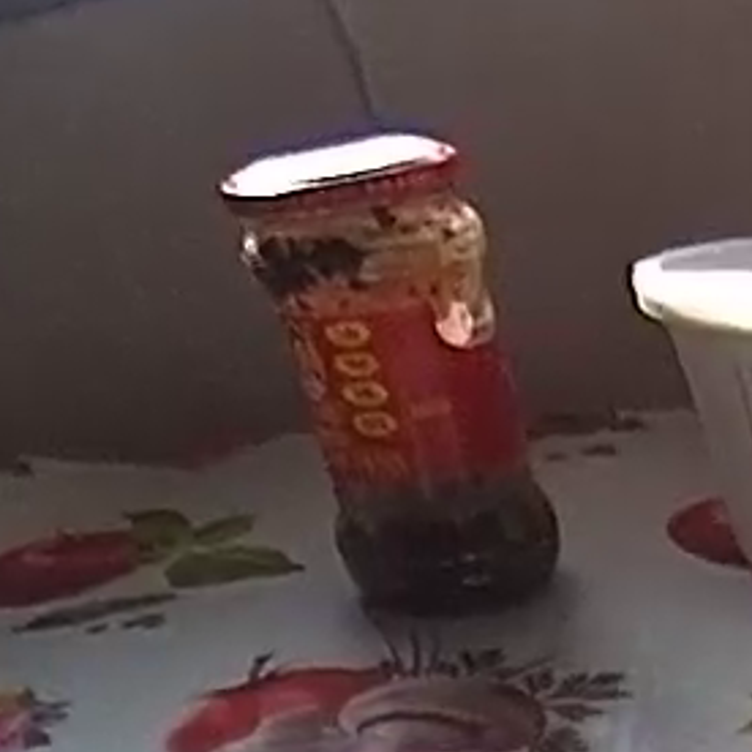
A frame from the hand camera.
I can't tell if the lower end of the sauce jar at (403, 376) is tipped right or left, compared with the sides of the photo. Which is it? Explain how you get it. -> Ends: lower (466, 613); upper (327, 143)
Result: Right.
